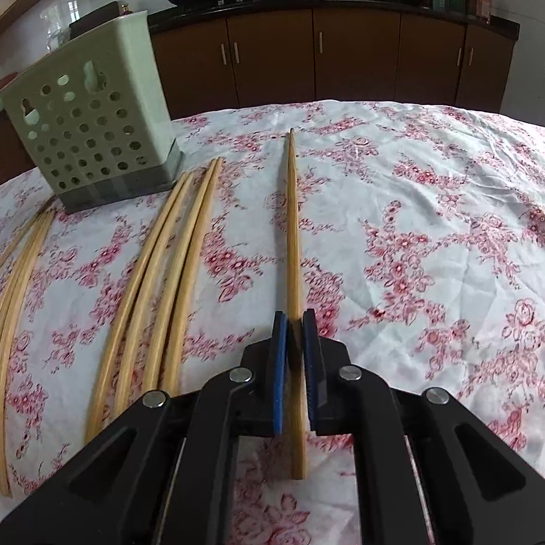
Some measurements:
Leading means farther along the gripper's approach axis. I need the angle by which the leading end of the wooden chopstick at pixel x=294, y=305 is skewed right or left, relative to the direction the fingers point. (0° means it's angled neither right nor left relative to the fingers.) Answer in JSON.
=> {"direction": "left", "degrees": 1}
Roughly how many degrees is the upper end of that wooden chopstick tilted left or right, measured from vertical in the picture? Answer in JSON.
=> {"direction": "left", "degrees": 1}
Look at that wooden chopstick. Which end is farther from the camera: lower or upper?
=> Upper.
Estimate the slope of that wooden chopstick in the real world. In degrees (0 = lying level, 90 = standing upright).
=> 0°.
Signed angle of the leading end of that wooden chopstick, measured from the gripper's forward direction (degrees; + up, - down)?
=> 36
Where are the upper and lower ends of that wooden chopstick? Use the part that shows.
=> x=291, y=128 and x=298, y=479
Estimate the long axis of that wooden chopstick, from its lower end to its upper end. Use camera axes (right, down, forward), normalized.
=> (0.03, -0.82, 0.57)
